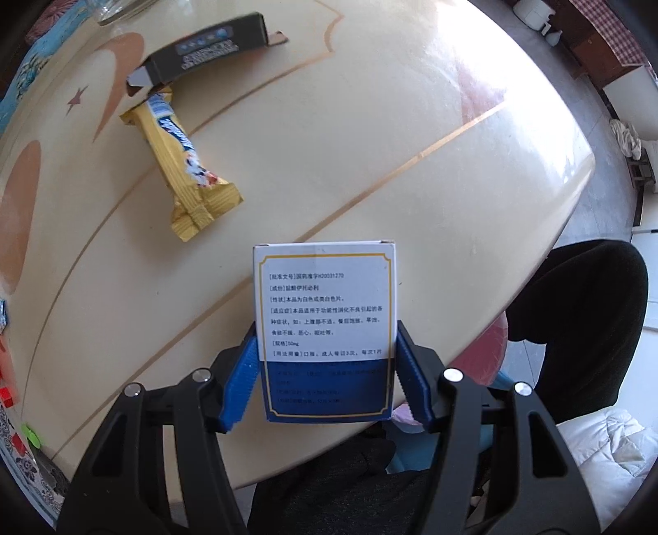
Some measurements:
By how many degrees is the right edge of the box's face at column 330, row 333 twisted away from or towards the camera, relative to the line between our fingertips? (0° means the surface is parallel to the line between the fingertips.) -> 0 degrees
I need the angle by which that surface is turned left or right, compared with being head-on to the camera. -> Right by 1 degree
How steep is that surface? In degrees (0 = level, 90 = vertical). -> 3 degrees
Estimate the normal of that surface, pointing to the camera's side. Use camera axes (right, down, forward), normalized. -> x=0.02, y=0.00, z=-1.00
